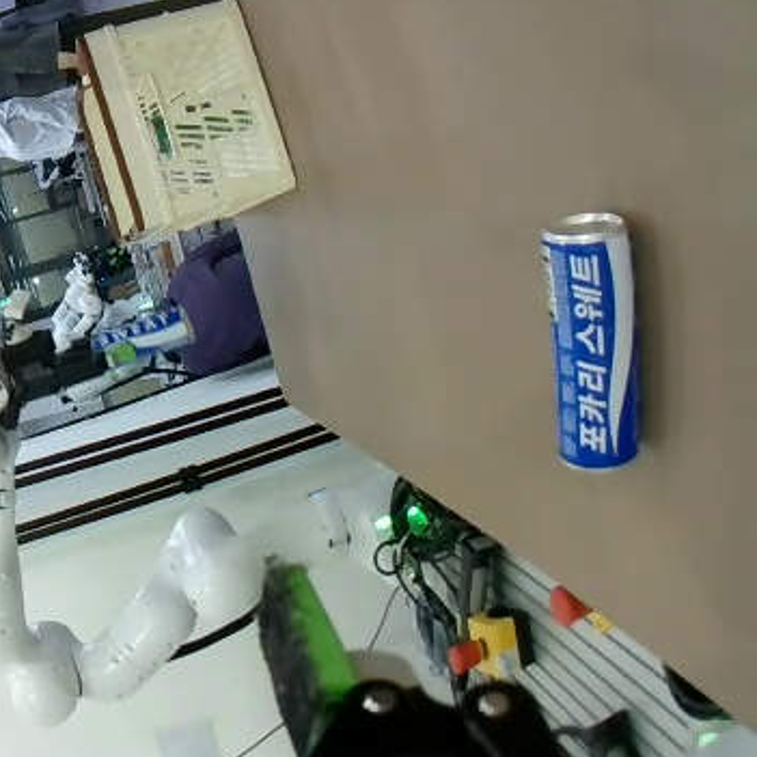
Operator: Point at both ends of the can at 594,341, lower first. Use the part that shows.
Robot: 601,469 and 578,214
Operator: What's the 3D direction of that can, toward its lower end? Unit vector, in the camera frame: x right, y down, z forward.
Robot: x=0.18, y=0.92, z=0.35
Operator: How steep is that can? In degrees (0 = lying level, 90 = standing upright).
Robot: 2 degrees
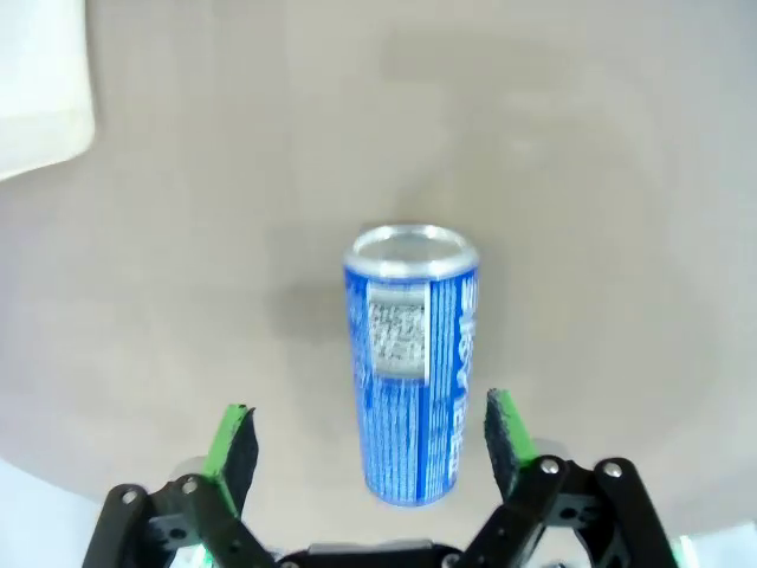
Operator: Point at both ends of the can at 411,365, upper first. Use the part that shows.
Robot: 408,224 and 411,505
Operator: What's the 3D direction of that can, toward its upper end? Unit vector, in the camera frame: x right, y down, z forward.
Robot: x=-0.05, y=-0.92, z=-0.39
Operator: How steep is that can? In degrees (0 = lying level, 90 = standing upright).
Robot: 0 degrees
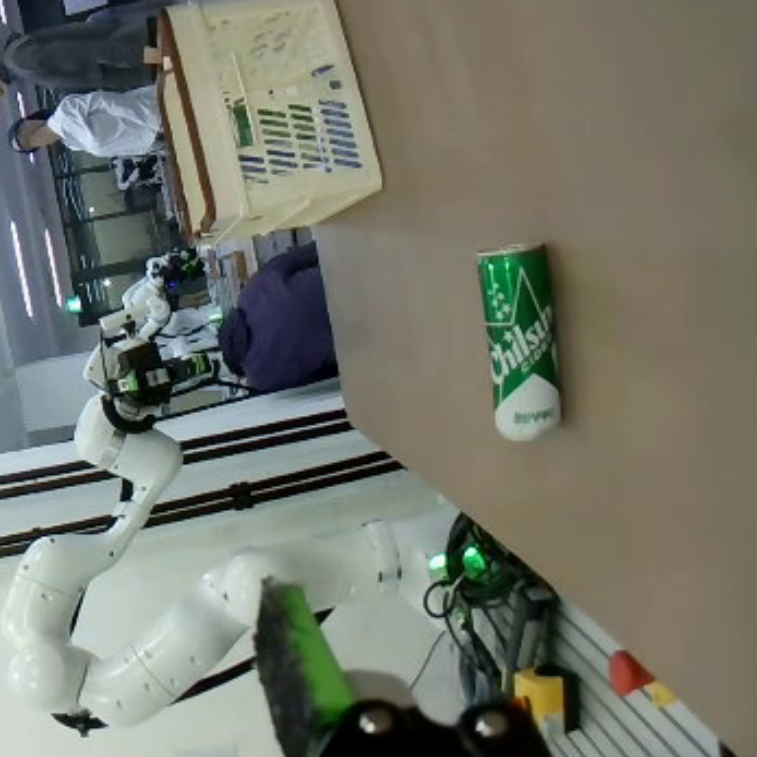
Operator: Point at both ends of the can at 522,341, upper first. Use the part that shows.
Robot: 509,246 and 531,437
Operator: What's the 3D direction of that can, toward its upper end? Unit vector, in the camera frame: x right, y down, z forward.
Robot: x=-0.13, y=-0.98, z=-0.15
